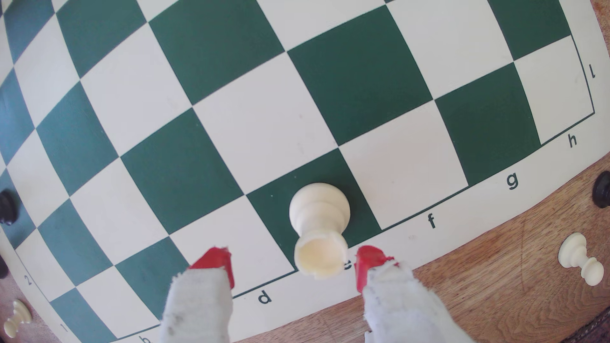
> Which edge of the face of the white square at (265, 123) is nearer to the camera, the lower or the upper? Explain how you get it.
Normal (right, down, forward): x=-0.01, y=0.32, z=-0.95
Result: the upper edge
